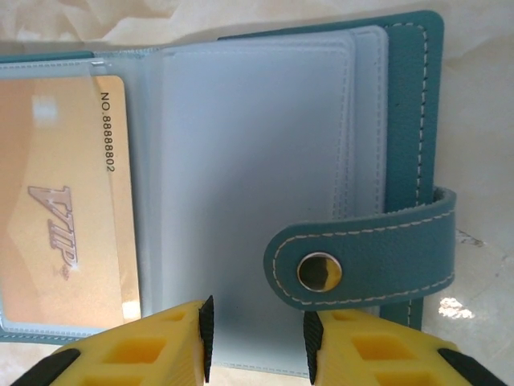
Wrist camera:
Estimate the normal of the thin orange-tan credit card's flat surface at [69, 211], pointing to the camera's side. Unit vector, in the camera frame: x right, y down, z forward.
(-0.25, 0.15, -0.96)
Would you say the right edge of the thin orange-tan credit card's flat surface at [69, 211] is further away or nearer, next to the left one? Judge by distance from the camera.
Nearer
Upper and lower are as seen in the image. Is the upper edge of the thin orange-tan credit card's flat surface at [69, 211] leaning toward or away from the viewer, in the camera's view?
Toward
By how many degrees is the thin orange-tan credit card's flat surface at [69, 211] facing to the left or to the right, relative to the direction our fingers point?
15 degrees left
